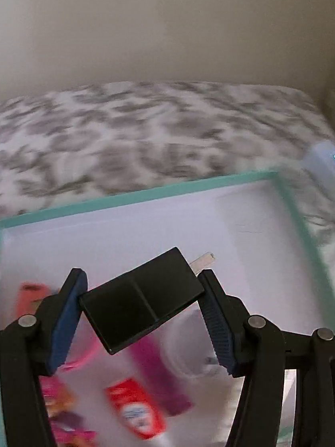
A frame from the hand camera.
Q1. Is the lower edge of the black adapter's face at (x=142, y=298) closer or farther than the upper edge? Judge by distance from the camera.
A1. closer

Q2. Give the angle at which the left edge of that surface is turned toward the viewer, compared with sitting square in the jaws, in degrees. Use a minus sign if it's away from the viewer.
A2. 3

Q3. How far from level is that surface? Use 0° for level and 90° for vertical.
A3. 9°

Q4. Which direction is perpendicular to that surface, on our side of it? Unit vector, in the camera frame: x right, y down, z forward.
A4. [0.14, -0.56, -0.81]

